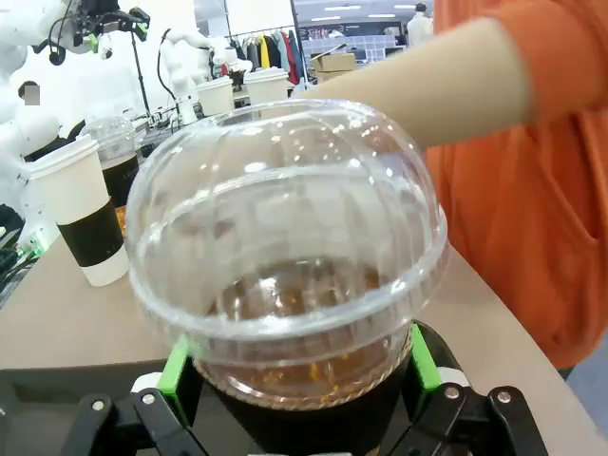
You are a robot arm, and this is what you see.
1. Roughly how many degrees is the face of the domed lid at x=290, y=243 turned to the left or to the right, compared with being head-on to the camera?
3° to the left
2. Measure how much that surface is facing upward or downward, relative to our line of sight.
2° upward
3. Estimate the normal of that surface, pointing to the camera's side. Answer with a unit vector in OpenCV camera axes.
(-0.02, -0.09, -1.00)
